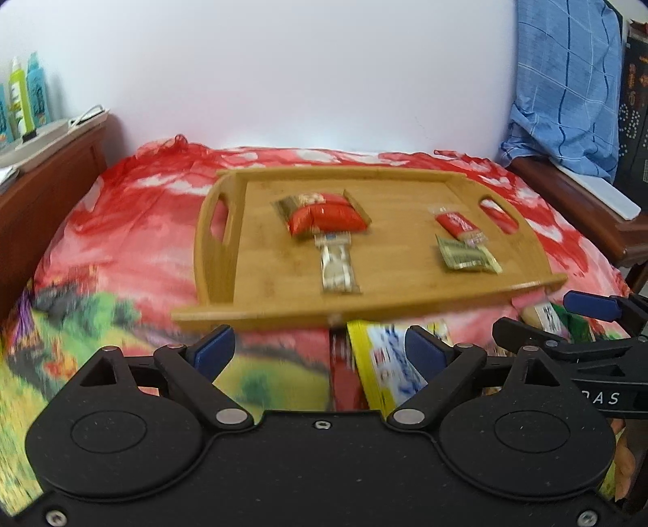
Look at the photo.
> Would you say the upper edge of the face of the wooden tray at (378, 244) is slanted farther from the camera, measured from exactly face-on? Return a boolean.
true
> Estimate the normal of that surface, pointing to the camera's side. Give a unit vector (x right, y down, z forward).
(0.06, -0.76, -0.65)
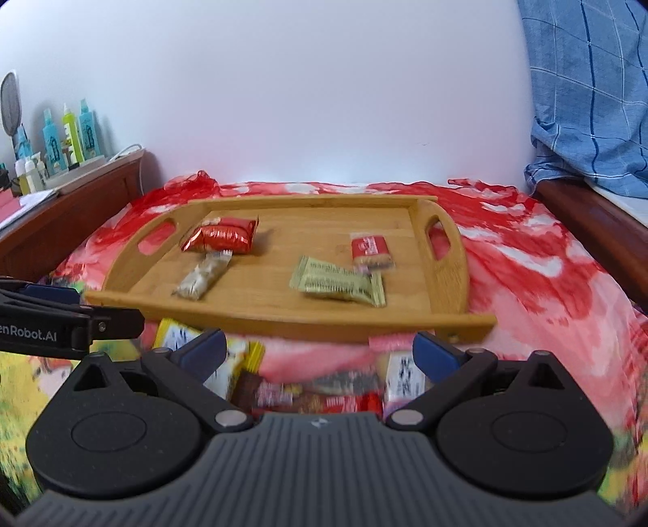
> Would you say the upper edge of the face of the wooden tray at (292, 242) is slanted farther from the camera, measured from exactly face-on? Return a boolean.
true
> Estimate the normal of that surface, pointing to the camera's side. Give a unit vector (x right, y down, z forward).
(-0.07, -0.85, -0.53)
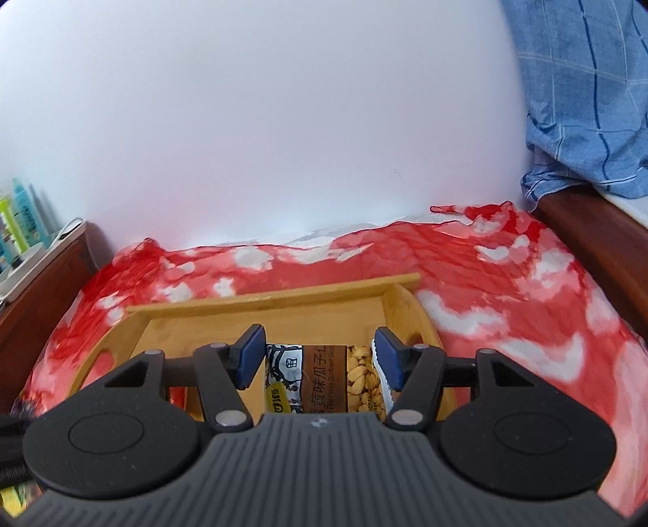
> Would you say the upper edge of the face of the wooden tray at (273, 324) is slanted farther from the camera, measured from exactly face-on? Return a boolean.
true
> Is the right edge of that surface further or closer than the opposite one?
closer
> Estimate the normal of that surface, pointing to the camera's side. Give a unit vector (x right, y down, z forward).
(-0.19, -0.79, -0.58)
